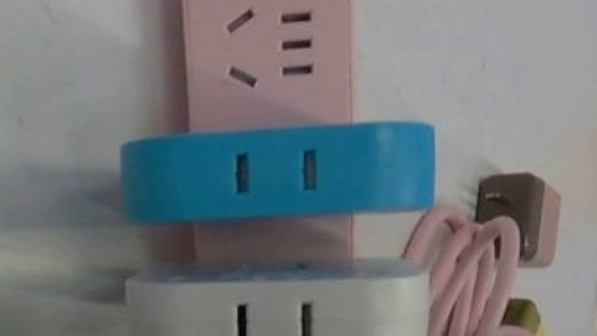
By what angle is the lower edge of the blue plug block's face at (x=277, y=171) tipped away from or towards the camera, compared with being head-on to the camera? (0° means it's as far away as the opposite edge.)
3° towards the camera.
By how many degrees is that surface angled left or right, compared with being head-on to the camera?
2° right.
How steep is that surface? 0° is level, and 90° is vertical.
48°.
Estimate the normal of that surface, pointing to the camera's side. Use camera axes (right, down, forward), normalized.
[0.07, -0.05, -1.00]
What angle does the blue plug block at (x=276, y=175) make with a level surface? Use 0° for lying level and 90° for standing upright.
48°.
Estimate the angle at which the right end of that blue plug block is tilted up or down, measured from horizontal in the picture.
3° up.
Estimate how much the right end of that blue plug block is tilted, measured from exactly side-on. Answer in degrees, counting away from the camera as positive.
3
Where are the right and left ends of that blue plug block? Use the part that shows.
(x=435, y=167) and (x=123, y=183)
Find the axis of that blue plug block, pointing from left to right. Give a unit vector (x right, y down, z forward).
[1.00, -0.03, 0.07]
